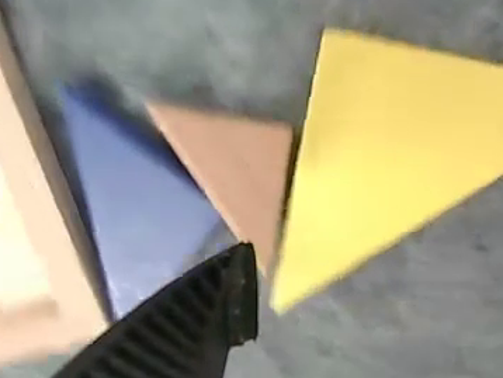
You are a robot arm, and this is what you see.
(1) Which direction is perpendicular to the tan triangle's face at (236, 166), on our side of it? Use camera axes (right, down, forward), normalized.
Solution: (-0.04, 0.33, -0.94)
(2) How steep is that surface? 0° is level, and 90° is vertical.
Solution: 5°.
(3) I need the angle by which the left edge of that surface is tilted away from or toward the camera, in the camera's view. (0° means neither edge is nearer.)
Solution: Away from the camera by 4°.
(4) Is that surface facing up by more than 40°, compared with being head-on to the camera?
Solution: Nope.
